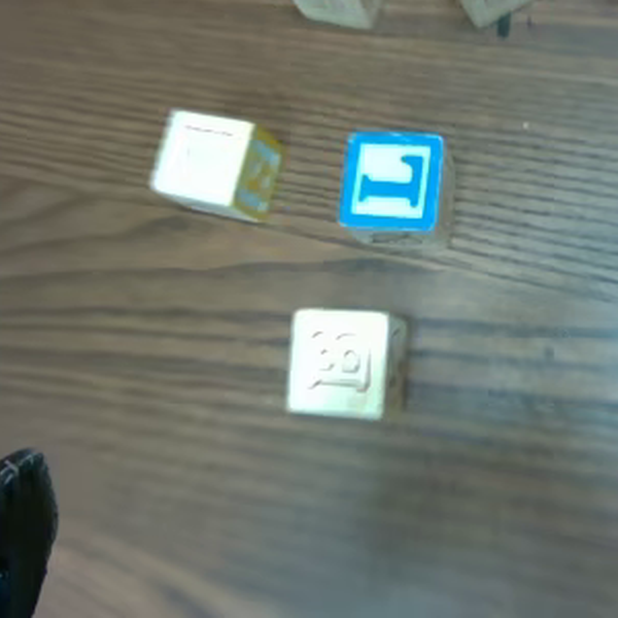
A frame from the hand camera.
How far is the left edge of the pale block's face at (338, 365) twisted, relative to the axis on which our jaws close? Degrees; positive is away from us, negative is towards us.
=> 16
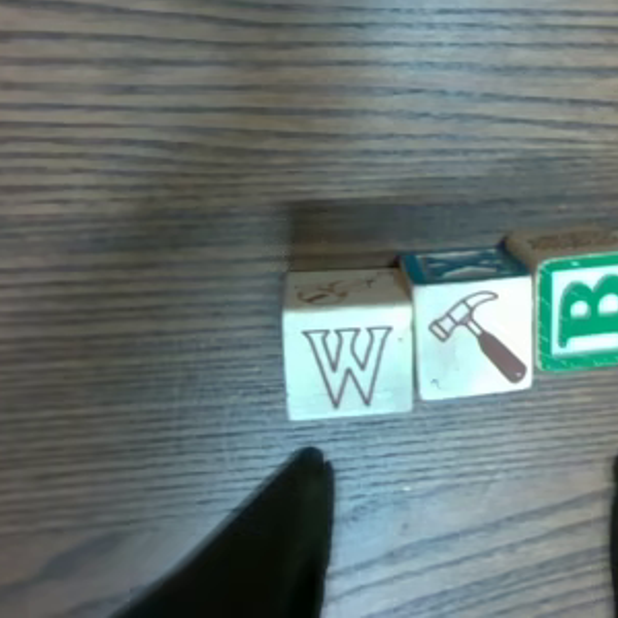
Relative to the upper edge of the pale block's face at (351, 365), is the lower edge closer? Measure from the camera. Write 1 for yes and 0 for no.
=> 0
